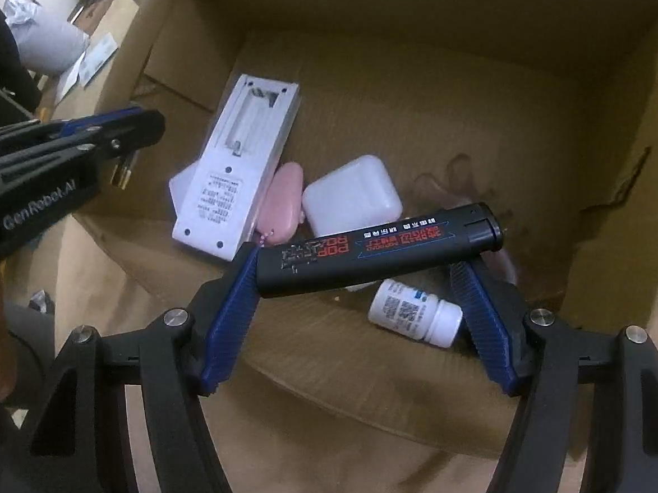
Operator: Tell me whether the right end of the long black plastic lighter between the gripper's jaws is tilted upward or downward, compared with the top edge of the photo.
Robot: Up
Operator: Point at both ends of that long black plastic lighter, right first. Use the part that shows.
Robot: column 500, row 223 and column 248, row 279
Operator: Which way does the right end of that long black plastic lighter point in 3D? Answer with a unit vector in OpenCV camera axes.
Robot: (0.97, -0.20, -0.10)
